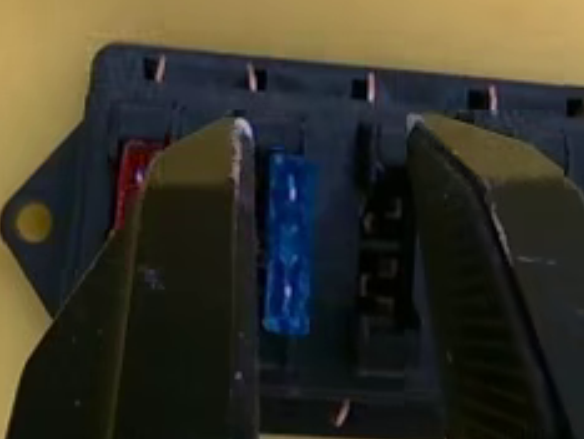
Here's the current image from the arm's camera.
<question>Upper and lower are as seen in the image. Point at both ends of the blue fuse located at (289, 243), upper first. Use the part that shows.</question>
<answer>(291, 153) and (287, 335)</answer>
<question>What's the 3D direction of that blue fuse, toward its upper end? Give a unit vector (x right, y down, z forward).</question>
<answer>x=0.02, y=-0.99, z=0.11</answer>
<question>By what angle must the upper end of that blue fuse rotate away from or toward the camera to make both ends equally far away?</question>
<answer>Turn it toward the camera by 5°</answer>
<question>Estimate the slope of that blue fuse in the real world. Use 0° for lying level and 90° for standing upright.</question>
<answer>7°</answer>
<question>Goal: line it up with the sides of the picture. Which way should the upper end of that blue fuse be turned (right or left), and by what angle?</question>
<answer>Turn it left by 1°</answer>
